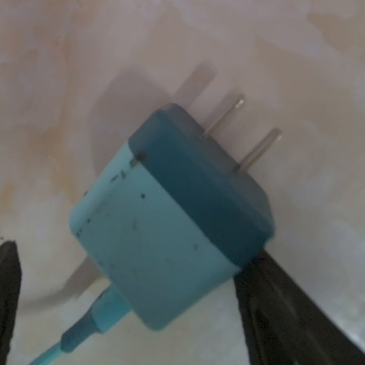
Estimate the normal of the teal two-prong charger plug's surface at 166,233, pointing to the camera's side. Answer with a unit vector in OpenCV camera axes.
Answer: x=-0.19, y=0.32, z=-0.93
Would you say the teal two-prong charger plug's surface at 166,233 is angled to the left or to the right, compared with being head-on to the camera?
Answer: To the left
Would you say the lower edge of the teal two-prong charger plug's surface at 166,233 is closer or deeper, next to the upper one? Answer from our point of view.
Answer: Deeper
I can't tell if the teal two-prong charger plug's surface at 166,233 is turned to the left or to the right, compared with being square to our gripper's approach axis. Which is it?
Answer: To the left
